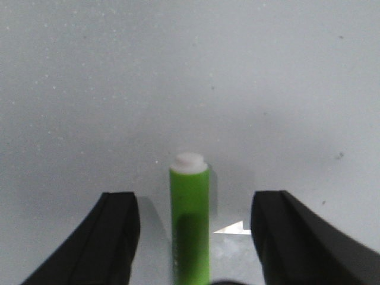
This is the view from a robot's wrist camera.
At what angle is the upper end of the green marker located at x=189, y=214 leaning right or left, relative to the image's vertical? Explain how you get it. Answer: Ends: upper x=189, y=152; lower x=189, y=284
Result: 0 degrees
